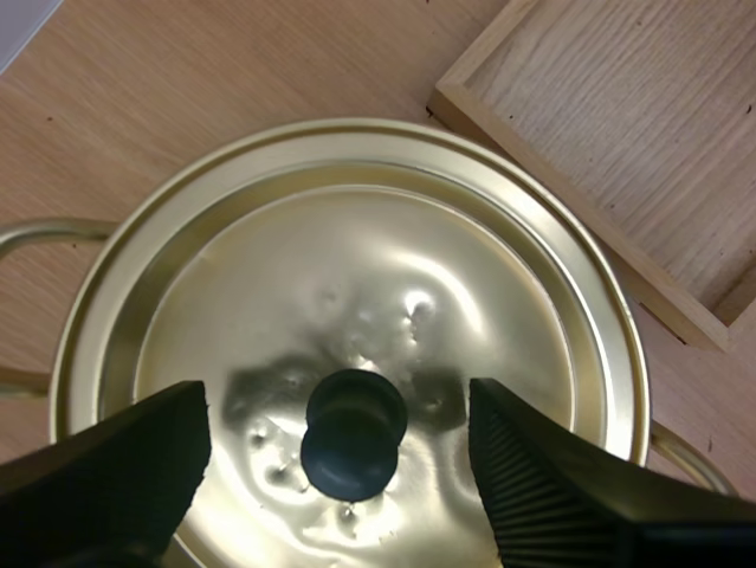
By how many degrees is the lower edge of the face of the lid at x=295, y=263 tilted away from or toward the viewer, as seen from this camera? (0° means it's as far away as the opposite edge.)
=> Toward by 3°.
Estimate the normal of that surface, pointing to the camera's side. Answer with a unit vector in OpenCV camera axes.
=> [0.00, -0.01, -1.00]
